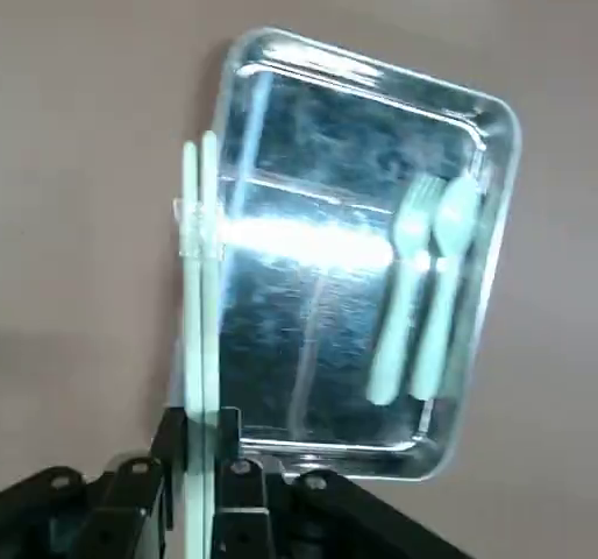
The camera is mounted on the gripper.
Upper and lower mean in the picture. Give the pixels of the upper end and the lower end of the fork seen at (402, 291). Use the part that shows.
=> (423, 173) and (381, 406)
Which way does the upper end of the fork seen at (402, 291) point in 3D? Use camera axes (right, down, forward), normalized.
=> x=0.16, y=-0.99, z=-0.02
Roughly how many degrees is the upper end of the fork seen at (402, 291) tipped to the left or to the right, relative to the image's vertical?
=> 10 degrees right.
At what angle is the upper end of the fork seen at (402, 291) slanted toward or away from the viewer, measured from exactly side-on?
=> 1 degree toward.
